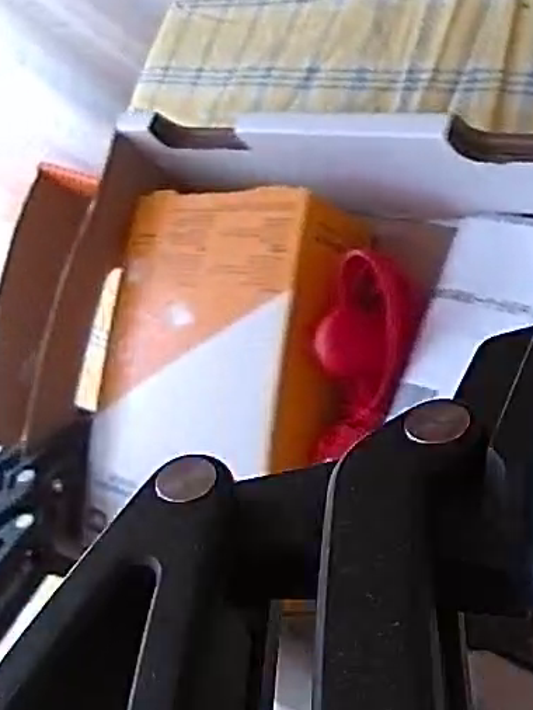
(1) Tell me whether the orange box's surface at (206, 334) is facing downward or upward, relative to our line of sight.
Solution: Up
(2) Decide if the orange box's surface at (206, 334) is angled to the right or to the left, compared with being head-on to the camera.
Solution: Left
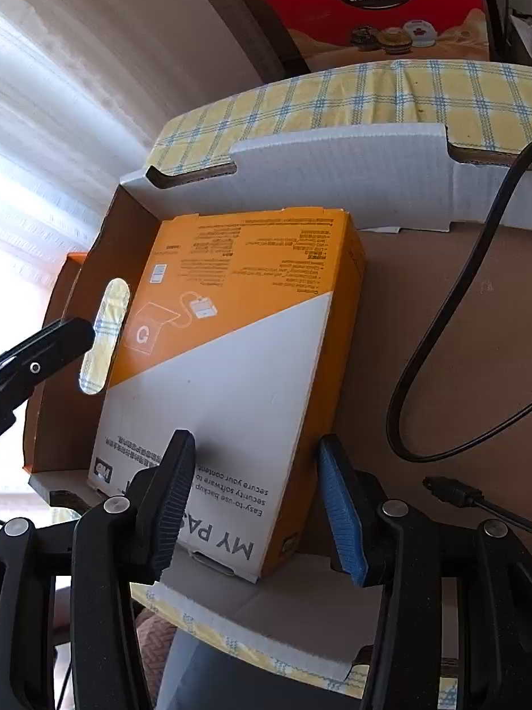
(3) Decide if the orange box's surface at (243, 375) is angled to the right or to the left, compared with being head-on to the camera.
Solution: Left
